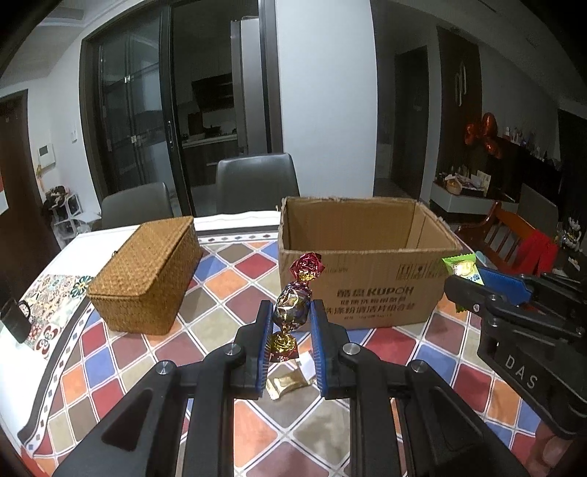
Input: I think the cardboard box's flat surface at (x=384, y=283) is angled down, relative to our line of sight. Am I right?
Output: Yes
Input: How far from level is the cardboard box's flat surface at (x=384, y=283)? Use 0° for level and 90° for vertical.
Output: 87 deg
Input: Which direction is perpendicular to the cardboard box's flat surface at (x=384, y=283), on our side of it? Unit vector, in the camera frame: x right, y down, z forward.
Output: x=-0.03, y=0.55, z=-0.83
